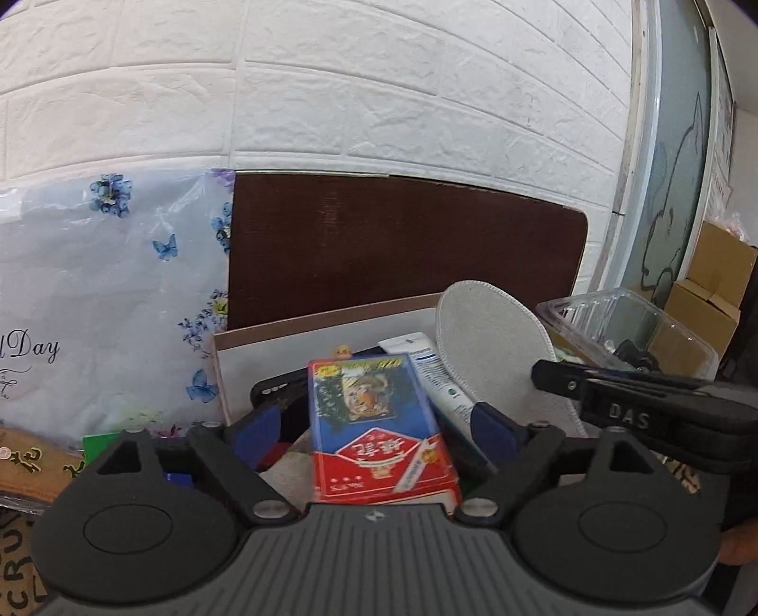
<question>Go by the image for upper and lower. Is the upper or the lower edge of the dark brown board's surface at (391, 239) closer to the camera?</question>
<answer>the upper edge</answer>
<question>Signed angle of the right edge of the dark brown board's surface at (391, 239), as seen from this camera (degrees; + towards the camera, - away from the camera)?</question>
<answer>-31</answer>
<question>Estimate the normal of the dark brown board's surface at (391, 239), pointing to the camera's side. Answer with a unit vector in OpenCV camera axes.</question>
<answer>(0.47, 0.41, -0.78)</answer>
